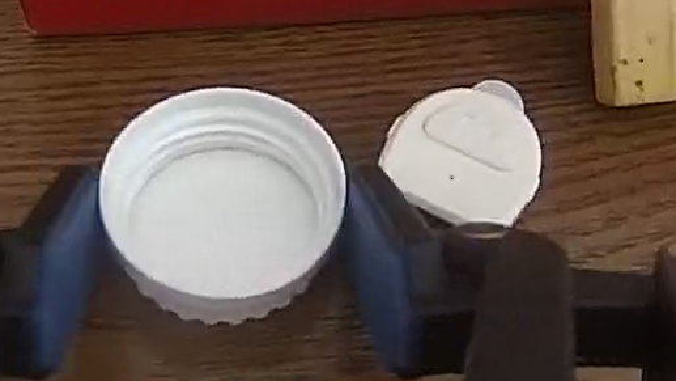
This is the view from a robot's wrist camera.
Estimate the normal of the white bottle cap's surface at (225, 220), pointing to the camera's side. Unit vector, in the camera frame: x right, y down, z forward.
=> (0.02, -0.57, -0.82)
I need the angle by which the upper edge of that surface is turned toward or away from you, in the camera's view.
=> away by 33°
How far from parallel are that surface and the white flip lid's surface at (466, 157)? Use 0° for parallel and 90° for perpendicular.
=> 4°
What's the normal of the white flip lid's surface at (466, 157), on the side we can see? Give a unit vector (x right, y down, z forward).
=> (0.05, -0.51, -0.86)
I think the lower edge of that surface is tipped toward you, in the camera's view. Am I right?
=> yes
